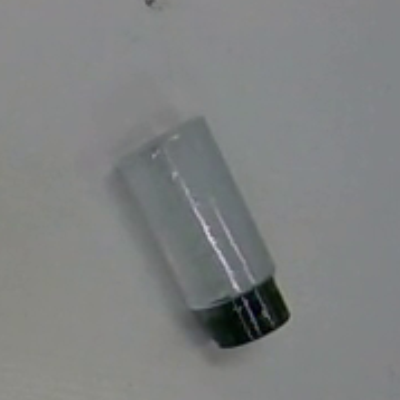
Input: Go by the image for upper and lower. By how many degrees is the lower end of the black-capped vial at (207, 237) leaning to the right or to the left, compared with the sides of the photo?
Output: Right by 26°
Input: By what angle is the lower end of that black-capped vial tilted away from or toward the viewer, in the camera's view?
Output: Away by 7°
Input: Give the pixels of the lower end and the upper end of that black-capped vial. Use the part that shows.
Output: (257, 340) and (158, 135)
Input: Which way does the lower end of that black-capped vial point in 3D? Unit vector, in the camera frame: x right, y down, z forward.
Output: x=0.44, y=0.89, z=0.08
